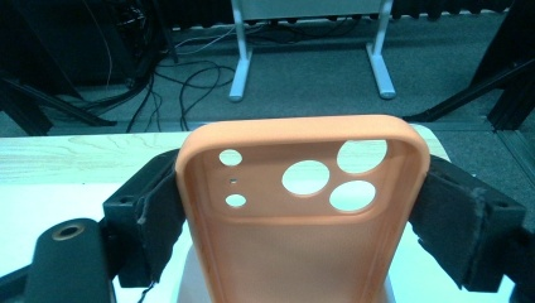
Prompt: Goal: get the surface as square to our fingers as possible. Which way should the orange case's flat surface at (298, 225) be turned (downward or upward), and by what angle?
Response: Turn it 11° up

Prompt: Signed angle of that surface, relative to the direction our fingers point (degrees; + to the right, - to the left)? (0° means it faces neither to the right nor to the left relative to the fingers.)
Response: -1

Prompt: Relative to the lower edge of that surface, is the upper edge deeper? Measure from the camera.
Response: Nope

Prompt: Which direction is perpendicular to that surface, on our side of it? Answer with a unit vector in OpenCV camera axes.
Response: (-0.02, 0.48, -0.88)

